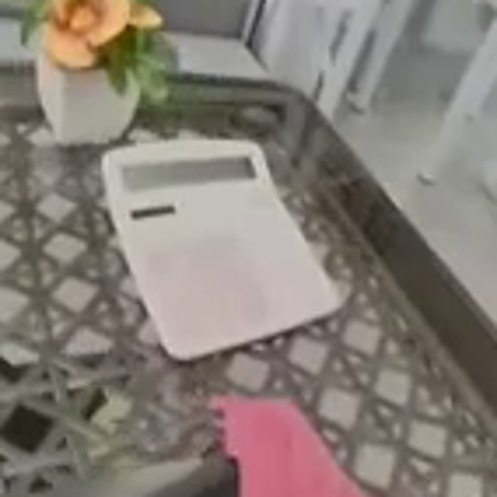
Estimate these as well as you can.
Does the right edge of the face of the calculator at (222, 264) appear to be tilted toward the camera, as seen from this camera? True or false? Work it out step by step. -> Normal (right, down, forward): x=0.27, y=-0.59, z=-0.76
Result: False.
